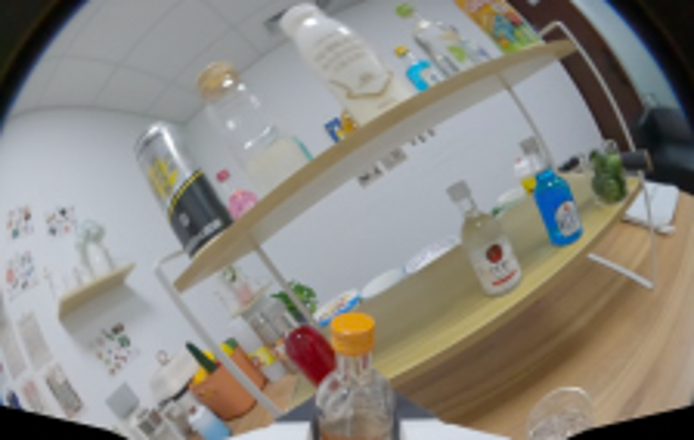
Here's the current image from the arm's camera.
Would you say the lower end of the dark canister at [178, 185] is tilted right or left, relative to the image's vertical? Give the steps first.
Ends: lower [213, 240]; upper [148, 129]
Result: Right
